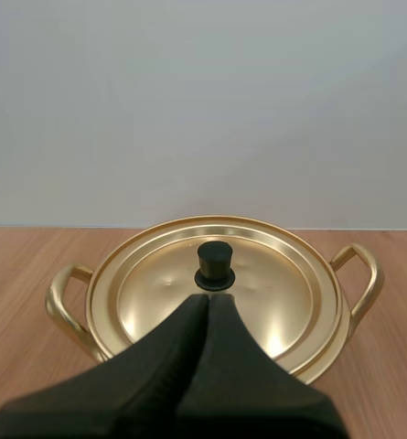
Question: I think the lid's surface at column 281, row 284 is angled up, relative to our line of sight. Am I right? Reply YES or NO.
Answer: YES

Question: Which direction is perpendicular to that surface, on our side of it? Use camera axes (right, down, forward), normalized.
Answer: x=-0.01, y=-0.87, z=-0.49

